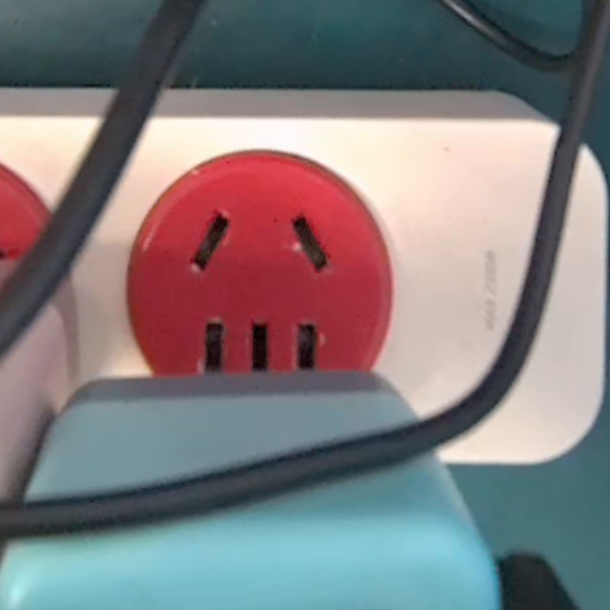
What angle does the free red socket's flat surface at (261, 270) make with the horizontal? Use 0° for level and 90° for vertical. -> 3 deg
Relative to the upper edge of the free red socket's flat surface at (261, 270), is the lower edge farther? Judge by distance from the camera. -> yes
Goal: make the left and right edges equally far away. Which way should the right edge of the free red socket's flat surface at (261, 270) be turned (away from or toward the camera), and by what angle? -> turn it 3 deg toward the camera
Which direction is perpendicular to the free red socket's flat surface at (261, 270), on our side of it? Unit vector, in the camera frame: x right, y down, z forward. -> [0.09, 0.23, -0.97]
